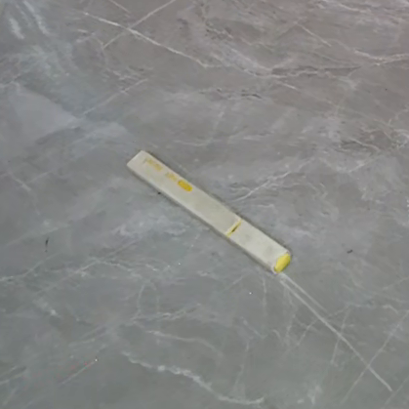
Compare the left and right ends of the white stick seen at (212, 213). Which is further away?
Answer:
left
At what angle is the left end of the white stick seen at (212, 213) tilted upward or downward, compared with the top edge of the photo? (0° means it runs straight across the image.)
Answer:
35 degrees up
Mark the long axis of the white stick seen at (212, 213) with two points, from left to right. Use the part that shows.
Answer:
(132, 157) and (288, 265)
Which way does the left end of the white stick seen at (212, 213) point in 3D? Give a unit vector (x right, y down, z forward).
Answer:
x=-0.63, y=-0.45, z=0.63
